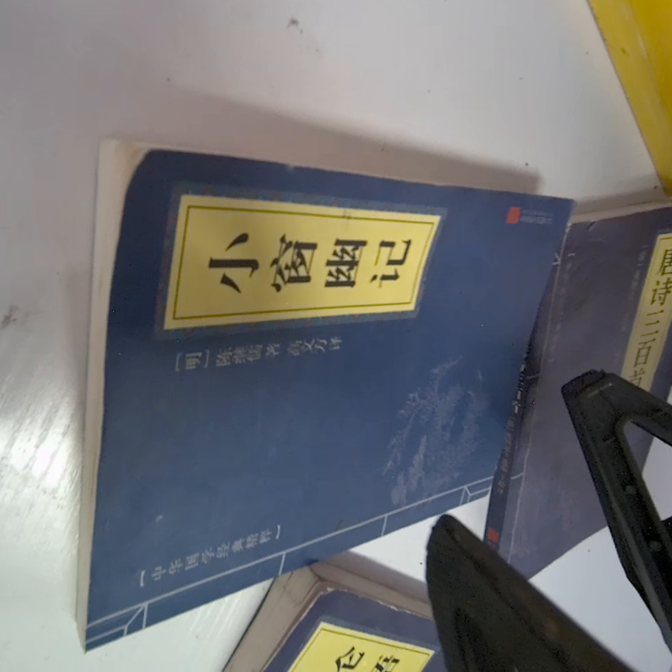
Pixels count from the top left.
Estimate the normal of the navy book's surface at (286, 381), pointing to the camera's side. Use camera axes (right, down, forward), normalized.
[0.64, 0.35, -0.68]

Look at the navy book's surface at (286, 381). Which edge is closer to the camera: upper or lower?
the upper edge

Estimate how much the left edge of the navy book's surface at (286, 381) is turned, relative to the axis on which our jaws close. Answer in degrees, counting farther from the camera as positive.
-25

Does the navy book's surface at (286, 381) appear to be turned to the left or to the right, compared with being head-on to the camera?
to the right

